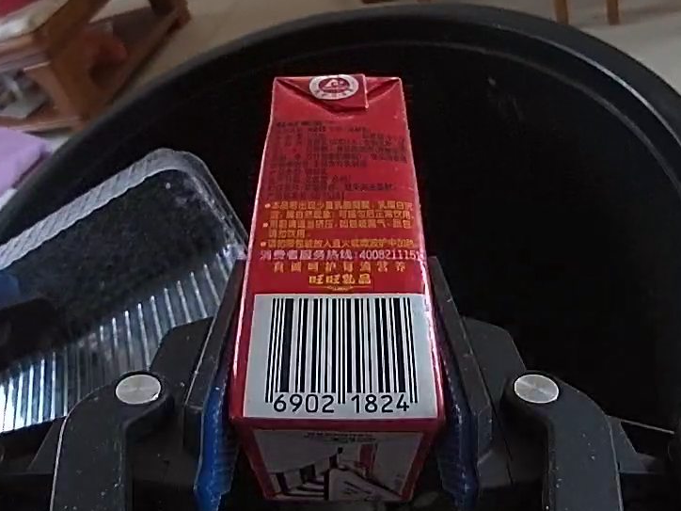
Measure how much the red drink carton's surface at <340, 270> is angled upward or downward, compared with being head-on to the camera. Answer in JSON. {"direction": "up", "degrees": 34}
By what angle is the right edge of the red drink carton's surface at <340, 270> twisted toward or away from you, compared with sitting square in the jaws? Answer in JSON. {"direction": "toward", "degrees": 2}
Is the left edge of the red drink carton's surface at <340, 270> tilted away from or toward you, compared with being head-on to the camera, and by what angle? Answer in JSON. {"direction": "away", "degrees": 1}
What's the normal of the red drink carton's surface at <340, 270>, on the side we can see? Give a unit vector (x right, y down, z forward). x=-0.01, y=-0.57, z=-0.82
